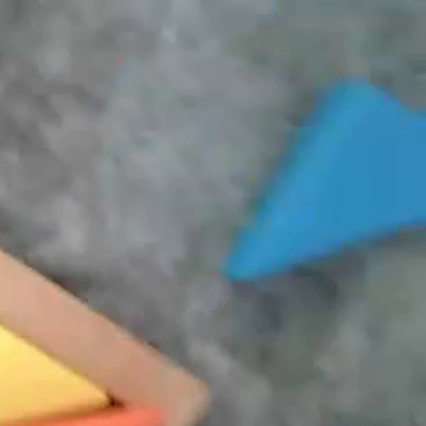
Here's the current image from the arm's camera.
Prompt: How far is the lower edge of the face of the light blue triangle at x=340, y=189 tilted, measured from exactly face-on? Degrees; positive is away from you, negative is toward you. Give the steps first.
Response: Normal (right, down, forward): x=0.34, y=0.05, z=-0.94
Result: 2

